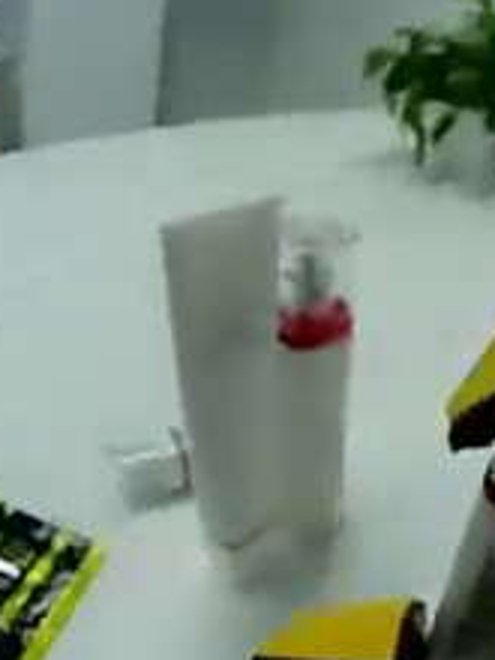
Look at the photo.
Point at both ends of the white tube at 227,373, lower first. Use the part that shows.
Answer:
243,547 and 224,199
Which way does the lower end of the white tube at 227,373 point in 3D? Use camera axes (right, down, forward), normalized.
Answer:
(0.02, 0.90, 0.43)
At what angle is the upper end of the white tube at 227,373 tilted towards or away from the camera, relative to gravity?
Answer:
away from the camera by 3°
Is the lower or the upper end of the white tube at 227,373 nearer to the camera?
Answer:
the upper end
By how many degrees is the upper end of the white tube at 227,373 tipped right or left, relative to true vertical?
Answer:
left by 1°
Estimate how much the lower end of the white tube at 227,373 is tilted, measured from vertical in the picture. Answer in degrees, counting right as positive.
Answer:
3
